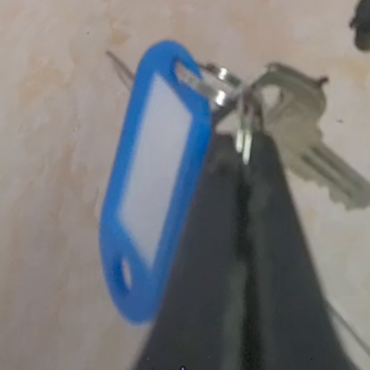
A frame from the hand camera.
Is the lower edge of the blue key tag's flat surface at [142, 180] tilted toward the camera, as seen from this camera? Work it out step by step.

Normal (right, down, forward): (-0.75, 0.11, -0.65)
Result: No

